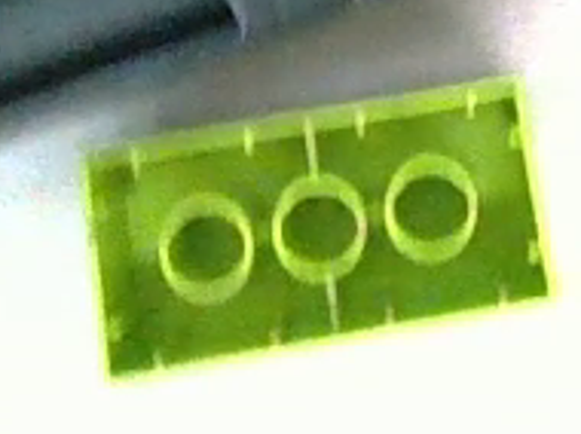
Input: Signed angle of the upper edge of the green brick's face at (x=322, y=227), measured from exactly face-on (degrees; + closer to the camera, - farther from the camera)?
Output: 8
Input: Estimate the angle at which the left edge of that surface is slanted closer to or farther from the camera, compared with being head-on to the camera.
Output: 6° farther
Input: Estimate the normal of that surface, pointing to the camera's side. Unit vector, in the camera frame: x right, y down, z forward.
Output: (-0.12, 0.13, -0.98)
